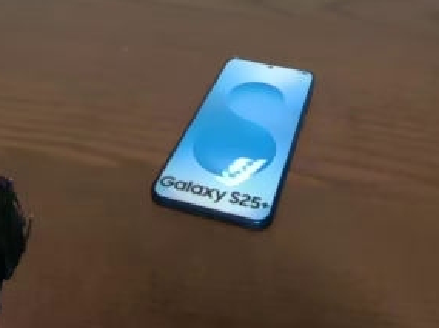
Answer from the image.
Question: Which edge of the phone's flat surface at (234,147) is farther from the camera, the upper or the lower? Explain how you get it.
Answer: Normal (right, down, forward): x=0.01, y=-0.69, z=-0.72
Result: The upper edge

